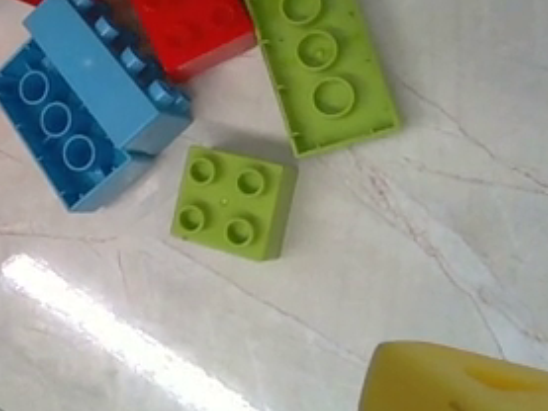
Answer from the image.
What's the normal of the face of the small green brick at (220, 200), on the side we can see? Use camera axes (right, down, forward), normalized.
(-0.27, -0.02, -0.96)
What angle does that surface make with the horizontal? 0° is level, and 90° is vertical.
1 degree.
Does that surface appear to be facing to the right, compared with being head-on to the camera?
No.
